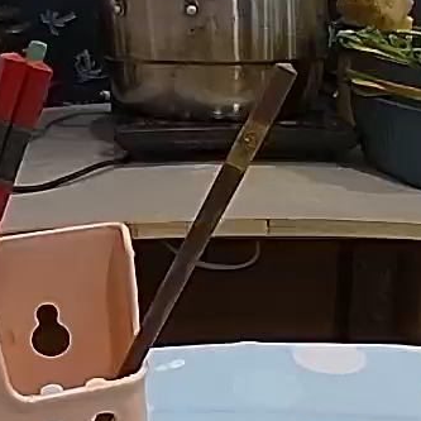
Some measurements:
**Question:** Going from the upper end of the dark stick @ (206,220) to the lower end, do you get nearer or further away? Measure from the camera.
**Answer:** Further away

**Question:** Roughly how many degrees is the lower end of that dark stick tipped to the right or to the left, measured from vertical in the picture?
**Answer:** 28° left

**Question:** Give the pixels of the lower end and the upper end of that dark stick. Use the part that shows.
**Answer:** (124,379) and (289,64)

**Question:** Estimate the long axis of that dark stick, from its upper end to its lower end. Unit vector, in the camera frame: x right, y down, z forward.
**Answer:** (-0.45, 0.87, 0.19)

